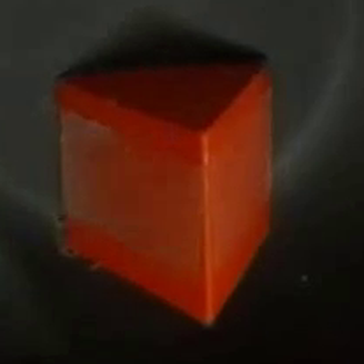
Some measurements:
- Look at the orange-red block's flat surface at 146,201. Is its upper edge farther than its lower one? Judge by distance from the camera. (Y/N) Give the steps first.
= Normal (right, down, forward): (-0.66, 0.33, -0.67)
Result: N
